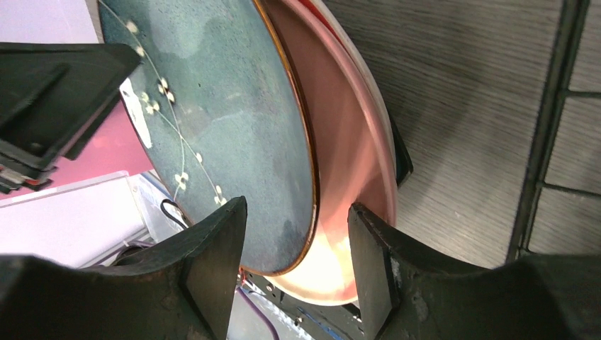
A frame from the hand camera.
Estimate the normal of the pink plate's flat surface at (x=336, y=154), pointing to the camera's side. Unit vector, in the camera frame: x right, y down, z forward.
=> [-0.66, 0.45, -0.60]
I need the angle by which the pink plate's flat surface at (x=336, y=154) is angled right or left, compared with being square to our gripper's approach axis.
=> Left by 41°.
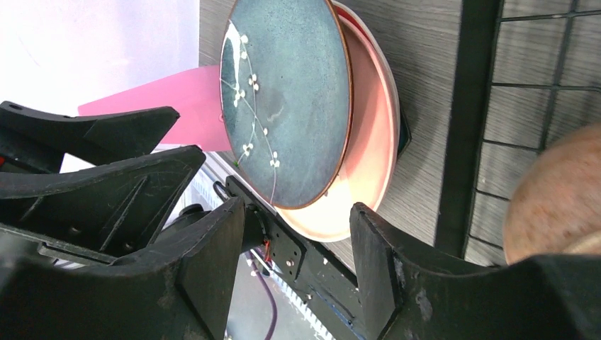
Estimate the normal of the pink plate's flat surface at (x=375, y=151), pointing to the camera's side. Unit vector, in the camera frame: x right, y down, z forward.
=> [-0.80, 0.18, -0.56]
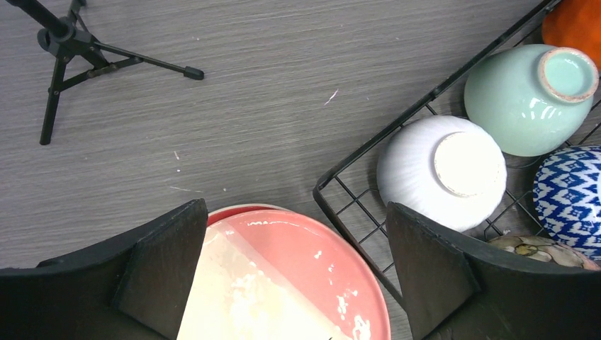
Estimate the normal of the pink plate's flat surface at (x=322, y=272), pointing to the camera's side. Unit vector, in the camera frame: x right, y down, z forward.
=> [-0.10, -0.16, -0.98]
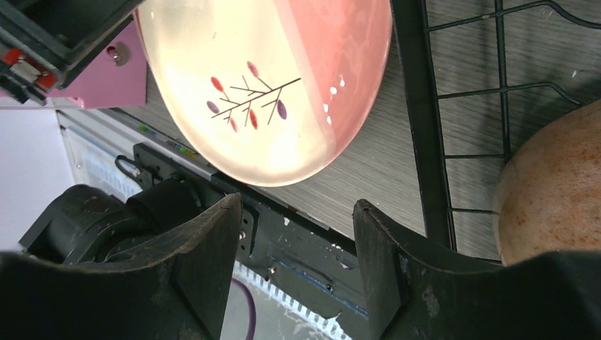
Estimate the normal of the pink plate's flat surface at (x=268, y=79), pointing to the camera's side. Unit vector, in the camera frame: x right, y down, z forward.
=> [-0.57, 0.32, -0.75]
